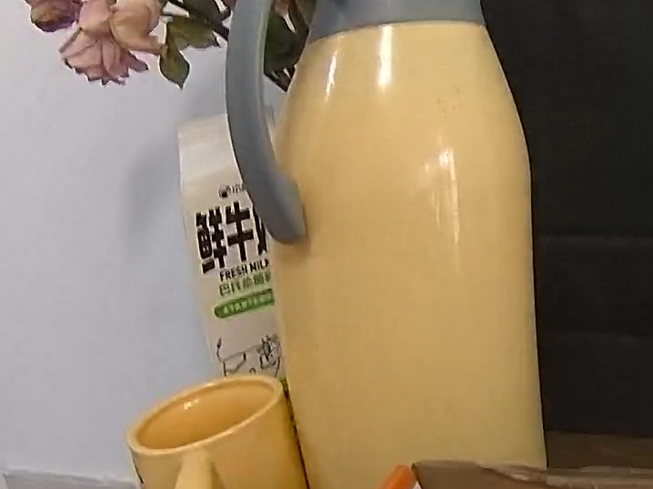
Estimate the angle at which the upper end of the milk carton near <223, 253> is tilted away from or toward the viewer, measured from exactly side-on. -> Toward by 2 degrees
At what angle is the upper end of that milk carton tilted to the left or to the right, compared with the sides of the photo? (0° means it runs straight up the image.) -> Left by 12 degrees
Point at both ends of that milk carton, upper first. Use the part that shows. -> <200, 118> and <258, 386>
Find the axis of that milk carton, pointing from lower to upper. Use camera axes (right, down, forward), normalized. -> (-0.25, -0.97, -0.07)
